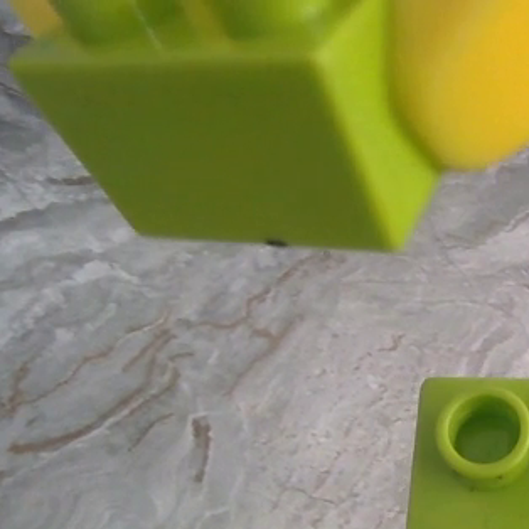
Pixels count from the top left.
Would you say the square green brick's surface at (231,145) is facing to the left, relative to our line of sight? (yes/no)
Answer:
Yes
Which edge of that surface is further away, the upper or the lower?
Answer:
The lower edge
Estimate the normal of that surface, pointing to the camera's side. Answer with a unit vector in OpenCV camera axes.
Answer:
(-0.46, 0.70, -0.55)
